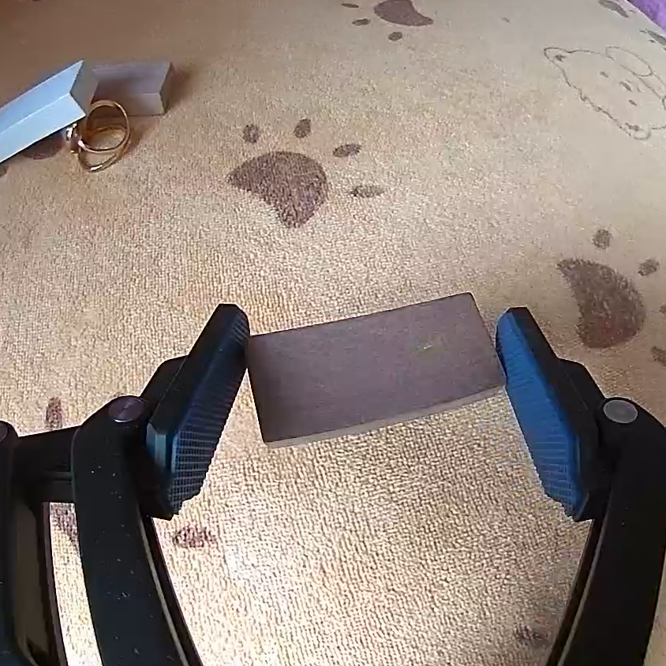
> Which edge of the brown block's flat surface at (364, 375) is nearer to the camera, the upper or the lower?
The lower edge
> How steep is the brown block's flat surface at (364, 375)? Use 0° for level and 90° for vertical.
8°
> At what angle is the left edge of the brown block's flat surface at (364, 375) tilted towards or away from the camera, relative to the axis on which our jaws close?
4° towards the camera
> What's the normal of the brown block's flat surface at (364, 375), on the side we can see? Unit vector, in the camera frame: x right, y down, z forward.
(0.02, -0.30, -0.96)
